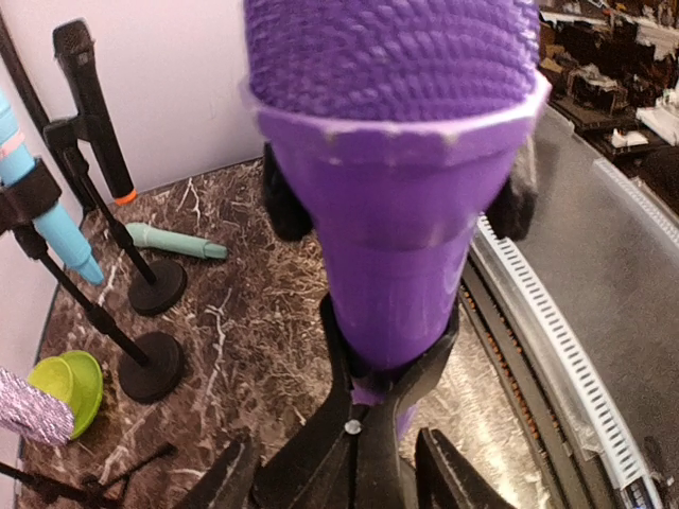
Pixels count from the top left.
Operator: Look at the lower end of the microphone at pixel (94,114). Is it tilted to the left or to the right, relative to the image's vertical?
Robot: Right.
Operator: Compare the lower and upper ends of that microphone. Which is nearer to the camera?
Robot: Upper.
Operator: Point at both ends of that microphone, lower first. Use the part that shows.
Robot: (129,202) and (66,23)
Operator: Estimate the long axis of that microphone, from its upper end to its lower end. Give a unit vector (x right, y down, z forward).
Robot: (0.01, 0.69, 0.73)
